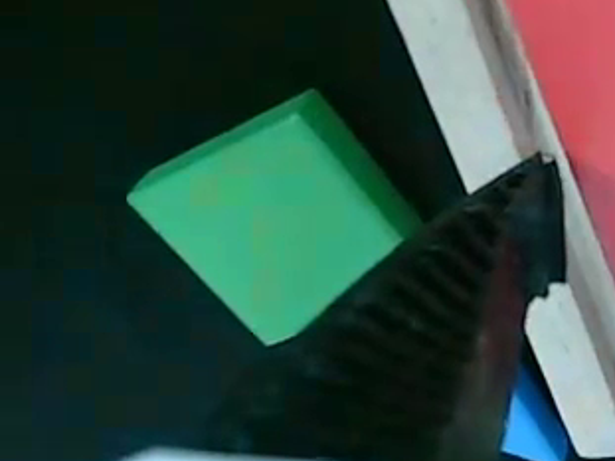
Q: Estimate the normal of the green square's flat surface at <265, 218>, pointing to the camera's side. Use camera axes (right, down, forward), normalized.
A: [-0.31, 0.61, -0.73]
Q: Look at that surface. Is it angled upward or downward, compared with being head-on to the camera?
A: down
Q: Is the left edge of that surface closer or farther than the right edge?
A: farther
